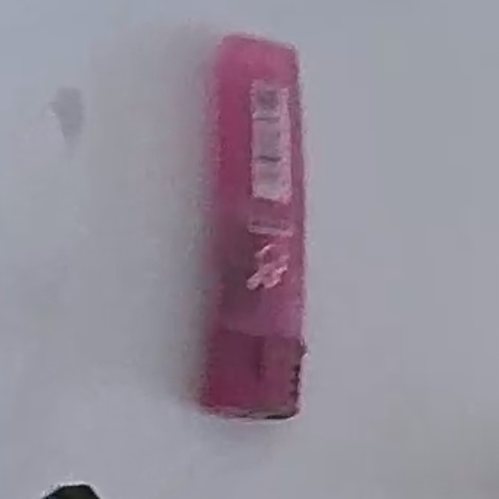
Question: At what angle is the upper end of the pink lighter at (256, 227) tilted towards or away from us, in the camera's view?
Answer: 21° away

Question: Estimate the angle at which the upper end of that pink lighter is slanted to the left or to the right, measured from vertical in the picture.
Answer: 0°

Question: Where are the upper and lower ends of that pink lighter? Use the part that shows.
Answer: (246, 34) and (249, 419)

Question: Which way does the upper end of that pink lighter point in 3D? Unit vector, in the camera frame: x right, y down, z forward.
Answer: (0.00, -0.95, 0.32)

